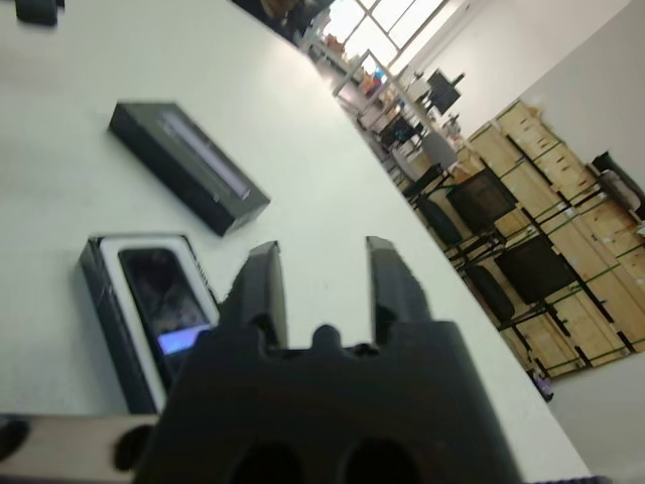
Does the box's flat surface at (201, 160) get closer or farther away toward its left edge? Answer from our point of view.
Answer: Closer
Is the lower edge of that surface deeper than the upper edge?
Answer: No
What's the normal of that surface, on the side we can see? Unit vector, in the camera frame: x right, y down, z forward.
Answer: [0.62, -0.60, -0.51]
